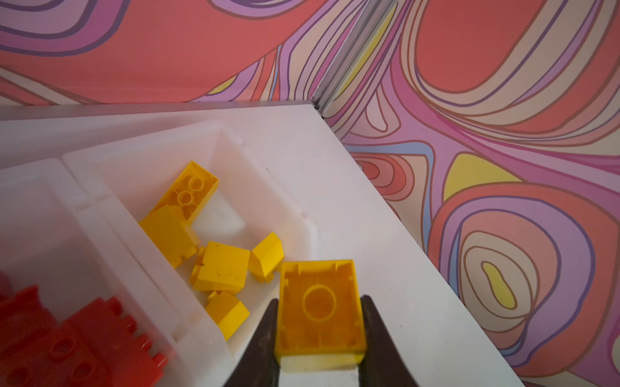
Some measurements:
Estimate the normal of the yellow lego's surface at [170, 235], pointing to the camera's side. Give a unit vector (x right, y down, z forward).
[0.36, -0.16, -0.92]
